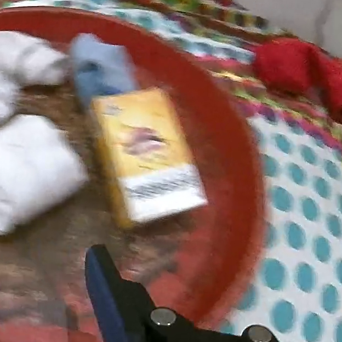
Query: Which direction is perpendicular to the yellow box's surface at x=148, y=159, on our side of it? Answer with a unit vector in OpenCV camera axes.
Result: (0.38, -0.33, -0.87)
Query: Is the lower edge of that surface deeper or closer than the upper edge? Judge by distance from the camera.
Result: Closer.
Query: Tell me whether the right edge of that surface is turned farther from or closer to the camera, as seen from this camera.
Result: Farther.
